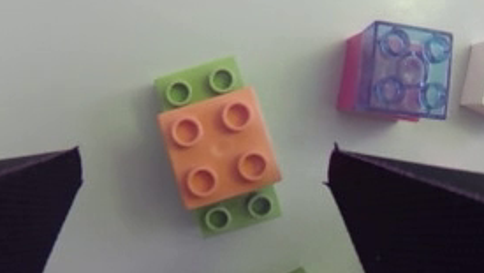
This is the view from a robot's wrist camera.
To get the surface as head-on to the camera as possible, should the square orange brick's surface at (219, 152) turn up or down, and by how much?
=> turn it 7 degrees up
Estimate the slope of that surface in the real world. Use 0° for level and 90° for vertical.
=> 2 degrees
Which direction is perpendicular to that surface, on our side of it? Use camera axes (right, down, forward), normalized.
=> x=0.06, y=0.08, z=-0.99
